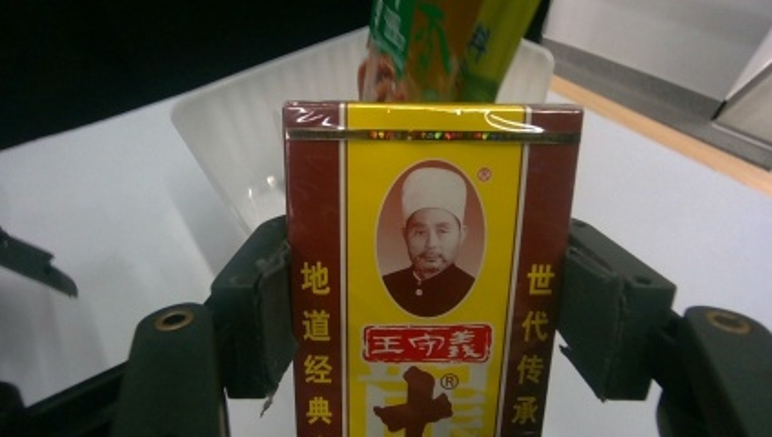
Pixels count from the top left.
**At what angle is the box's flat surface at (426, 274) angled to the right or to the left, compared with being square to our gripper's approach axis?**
0 deg

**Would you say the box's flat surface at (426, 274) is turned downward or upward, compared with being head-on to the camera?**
down

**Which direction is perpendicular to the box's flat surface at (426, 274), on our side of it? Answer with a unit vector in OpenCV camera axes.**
[0.01, 0.21, -0.98]

